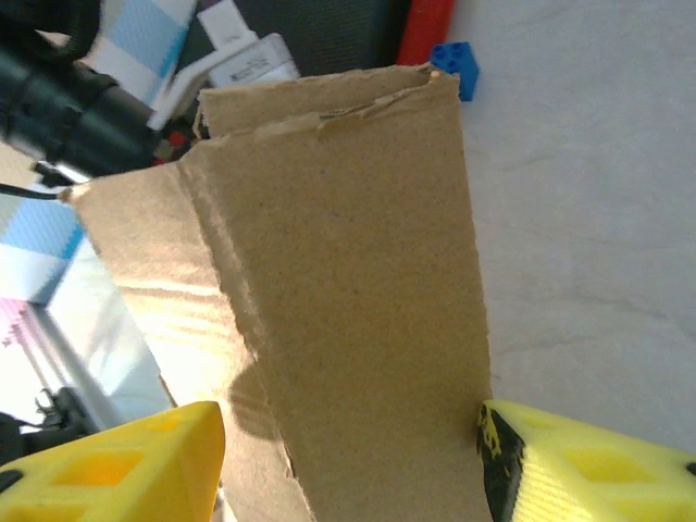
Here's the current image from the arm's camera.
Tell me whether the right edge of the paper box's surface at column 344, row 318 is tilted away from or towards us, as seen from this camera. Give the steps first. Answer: Normal (right, down, forward): [0.36, 0.24, -0.90]
Result: away
